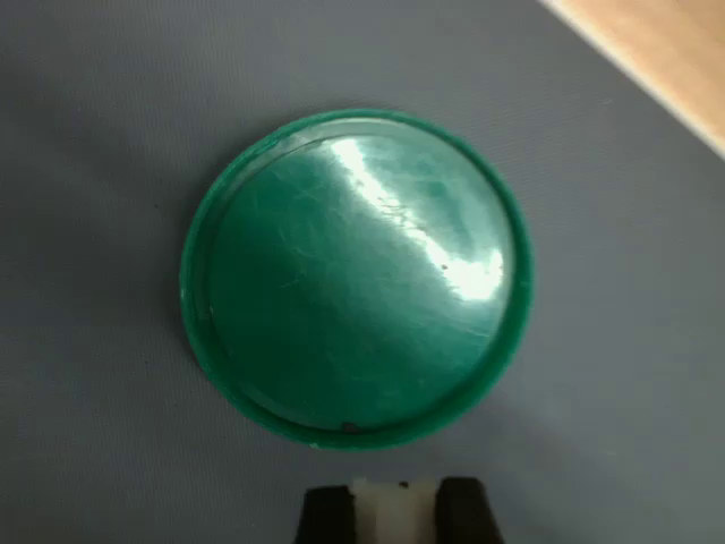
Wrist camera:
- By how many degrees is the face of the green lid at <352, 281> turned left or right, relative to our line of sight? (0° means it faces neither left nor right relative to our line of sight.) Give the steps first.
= Normal (right, down, forward): (0.11, 0.20, -0.97)
Result: right by 5 deg
